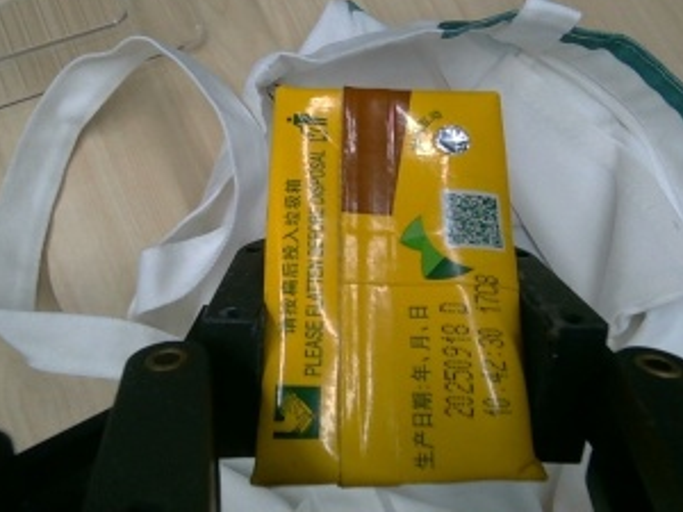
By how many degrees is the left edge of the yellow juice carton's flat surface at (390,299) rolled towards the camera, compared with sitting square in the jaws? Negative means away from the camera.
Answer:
-2
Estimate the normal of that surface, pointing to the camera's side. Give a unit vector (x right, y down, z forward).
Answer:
x=-0.01, y=-0.22, z=-0.98
